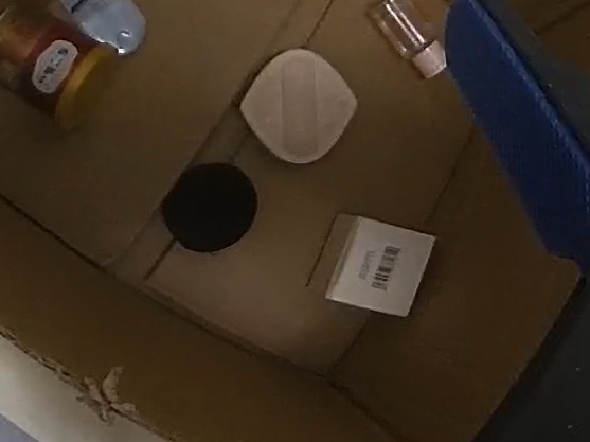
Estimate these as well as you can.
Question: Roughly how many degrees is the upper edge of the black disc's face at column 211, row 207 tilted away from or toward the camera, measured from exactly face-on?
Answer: Away from the camera by 1 degree.

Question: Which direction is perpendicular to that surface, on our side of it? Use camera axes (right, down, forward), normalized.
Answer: x=0.17, y=0.00, z=-0.98

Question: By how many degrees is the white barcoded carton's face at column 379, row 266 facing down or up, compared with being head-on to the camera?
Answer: Down by 5 degrees.

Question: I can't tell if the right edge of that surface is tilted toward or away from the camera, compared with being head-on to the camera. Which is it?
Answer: Away from the camera.

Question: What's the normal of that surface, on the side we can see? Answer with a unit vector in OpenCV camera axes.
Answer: x=0.21, y=0.02, z=-0.98

